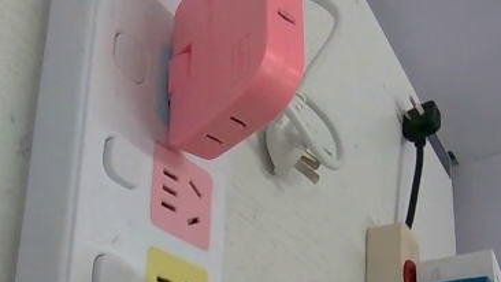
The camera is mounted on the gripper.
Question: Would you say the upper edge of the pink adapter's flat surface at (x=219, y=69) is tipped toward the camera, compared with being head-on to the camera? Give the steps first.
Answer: Normal (right, down, forward): [-0.73, -0.28, -0.62]
Result: no

